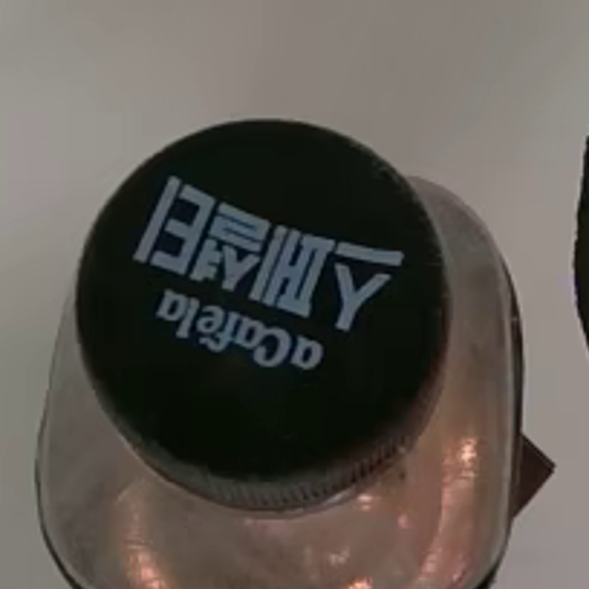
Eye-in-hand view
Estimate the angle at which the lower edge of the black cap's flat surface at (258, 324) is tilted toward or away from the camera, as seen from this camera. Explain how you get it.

Normal (right, down, forward): x=-0.03, y=-0.22, z=-0.97
Result: 12° toward

